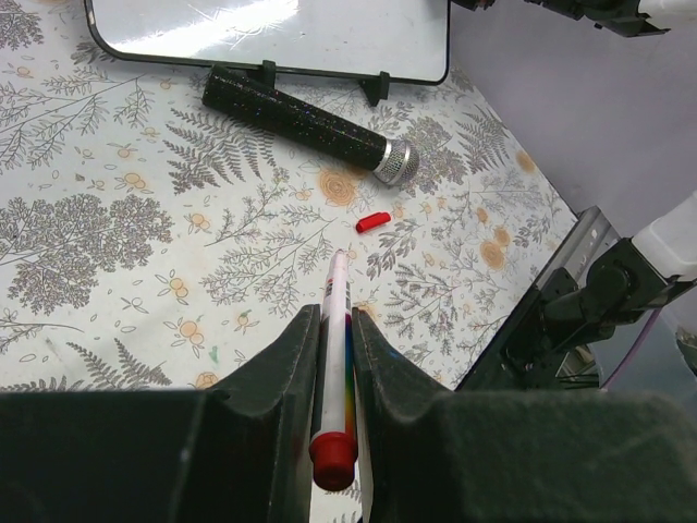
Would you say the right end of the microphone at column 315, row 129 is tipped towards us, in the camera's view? no
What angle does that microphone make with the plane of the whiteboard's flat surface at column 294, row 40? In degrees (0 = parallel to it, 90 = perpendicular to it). 16 degrees
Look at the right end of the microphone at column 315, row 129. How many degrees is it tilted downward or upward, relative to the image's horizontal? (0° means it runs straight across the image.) 22 degrees downward
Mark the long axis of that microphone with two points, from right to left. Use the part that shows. column 416, row 171 and column 206, row 84
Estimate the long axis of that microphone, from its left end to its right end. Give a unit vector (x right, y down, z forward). (0.89, 0.28, 0.35)
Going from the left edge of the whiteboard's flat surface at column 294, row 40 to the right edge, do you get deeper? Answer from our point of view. yes
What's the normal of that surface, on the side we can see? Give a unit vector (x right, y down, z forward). (0.57, 0.16, -0.81)
